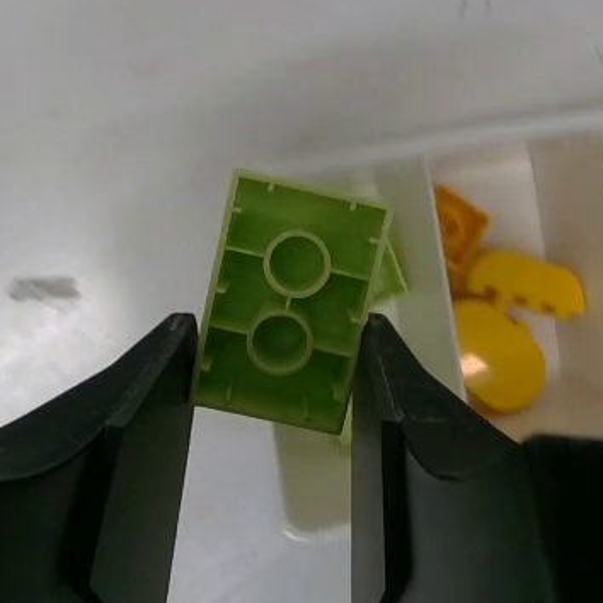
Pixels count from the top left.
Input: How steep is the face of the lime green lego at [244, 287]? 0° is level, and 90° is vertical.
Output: 13°
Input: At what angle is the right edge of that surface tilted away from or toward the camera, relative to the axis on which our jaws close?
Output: 1° toward the camera
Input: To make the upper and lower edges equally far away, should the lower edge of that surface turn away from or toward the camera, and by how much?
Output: turn it 1° toward the camera
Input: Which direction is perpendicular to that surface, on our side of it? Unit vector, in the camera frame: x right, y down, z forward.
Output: [0.00, 0.04, -1.00]
